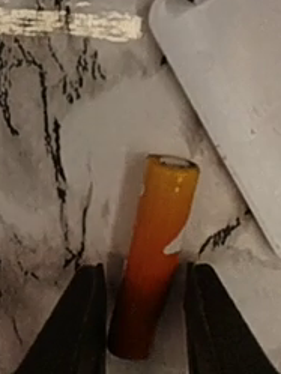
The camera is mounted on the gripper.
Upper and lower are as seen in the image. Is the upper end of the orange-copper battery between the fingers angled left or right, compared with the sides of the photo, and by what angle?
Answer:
14 degrees right.
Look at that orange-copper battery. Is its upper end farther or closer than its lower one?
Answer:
Closer.
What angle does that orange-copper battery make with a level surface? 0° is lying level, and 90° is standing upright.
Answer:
3 degrees.
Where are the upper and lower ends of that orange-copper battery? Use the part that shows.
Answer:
(176, 157) and (126, 359)
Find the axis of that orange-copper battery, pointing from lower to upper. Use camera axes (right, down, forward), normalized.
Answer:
(0.20, -0.92, -0.35)
